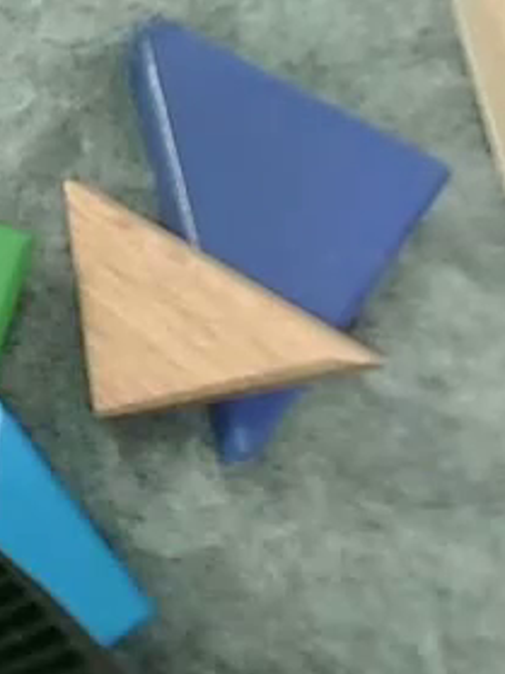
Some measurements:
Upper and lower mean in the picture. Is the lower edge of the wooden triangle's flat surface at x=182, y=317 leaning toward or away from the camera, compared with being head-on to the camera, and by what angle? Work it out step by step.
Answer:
Normal (right, down, forward): (-0.34, -0.11, -0.93)
Result: 8 degrees toward
